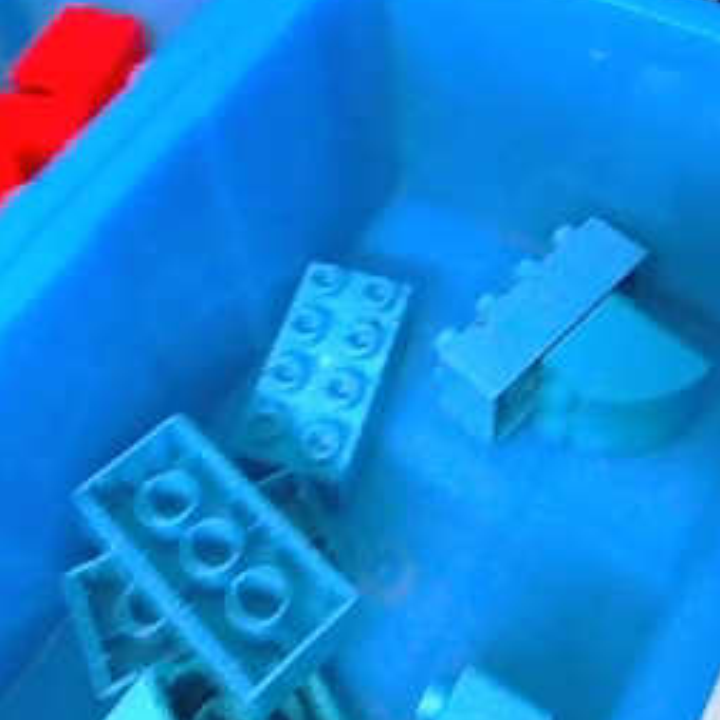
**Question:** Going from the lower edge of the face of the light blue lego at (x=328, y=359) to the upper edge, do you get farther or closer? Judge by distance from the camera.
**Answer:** Farther.

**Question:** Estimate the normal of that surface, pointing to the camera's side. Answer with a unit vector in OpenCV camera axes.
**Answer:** (-0.02, -0.47, -0.88)

